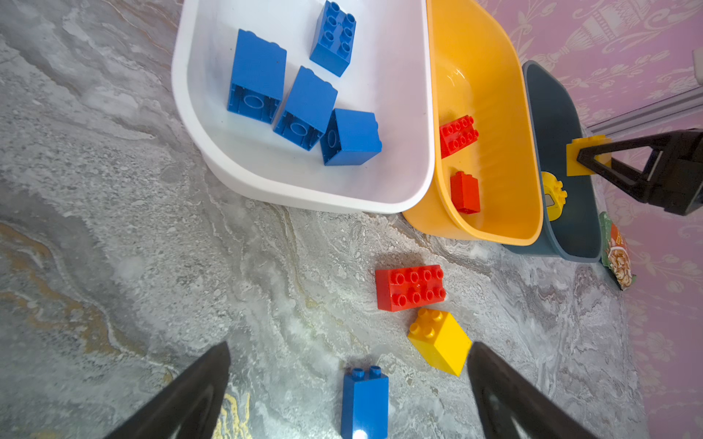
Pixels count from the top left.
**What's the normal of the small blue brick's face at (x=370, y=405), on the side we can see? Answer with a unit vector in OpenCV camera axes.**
[0.50, -0.17, -0.85]

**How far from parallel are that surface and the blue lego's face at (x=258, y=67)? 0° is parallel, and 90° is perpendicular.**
0°

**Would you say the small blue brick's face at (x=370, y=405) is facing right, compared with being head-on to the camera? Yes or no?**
yes

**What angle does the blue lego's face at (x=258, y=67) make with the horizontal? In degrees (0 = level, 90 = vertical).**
1°

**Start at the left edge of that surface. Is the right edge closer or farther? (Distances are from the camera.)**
farther

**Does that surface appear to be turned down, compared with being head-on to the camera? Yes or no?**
no

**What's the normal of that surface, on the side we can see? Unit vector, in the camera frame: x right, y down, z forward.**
[0.50, -0.18, -0.85]

